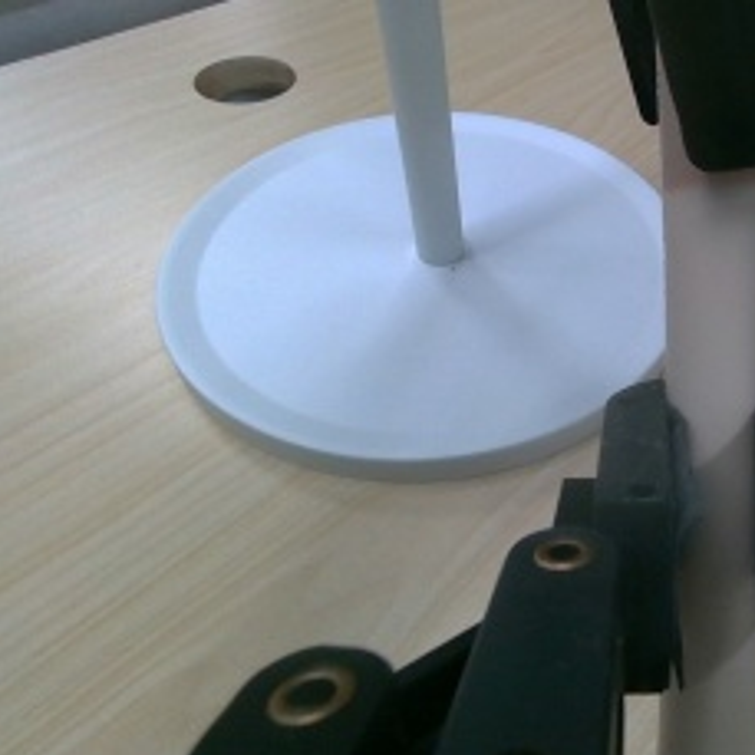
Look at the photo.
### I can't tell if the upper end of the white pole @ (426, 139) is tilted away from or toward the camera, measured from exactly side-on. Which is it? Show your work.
Ends: upper (407, 1); lower (443, 263)
Axis, lower to upper (right, down, forward): x=-0.17, y=-0.62, z=-0.77
Result: toward

